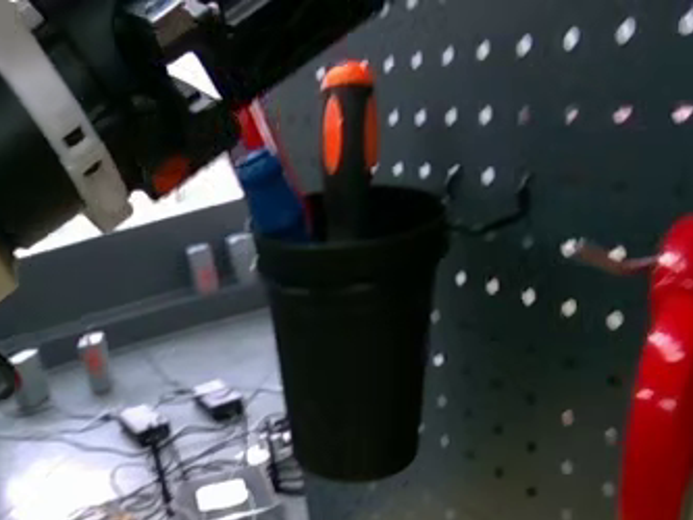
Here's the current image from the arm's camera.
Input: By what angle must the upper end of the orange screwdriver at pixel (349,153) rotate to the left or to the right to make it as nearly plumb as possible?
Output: turn it left by 8 degrees
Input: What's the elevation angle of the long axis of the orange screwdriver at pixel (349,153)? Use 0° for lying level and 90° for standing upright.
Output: 70 degrees
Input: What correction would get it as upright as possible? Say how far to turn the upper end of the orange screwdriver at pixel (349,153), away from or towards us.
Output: turn it towards us by 19 degrees
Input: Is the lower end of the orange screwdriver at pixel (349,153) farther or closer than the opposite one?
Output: closer
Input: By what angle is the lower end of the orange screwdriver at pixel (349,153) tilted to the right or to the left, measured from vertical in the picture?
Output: left by 2 degrees
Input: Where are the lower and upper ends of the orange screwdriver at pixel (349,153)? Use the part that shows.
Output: (346,239) and (353,60)
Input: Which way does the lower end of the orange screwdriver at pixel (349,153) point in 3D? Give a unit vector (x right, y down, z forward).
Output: (-0.01, 0.99, -0.10)
